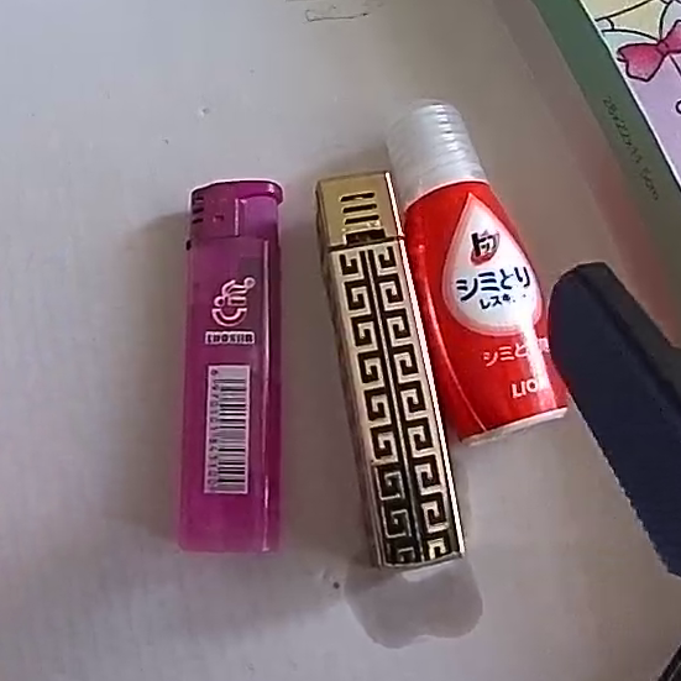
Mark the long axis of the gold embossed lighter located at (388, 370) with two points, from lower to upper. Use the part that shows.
(422, 565) and (349, 173)
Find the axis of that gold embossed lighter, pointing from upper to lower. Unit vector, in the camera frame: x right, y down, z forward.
(0.17, 0.97, -0.18)
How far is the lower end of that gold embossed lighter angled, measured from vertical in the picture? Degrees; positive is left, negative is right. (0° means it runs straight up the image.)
-10
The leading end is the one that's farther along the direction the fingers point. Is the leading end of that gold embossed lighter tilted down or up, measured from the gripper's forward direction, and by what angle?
41° up
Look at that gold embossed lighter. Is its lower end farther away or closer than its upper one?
closer
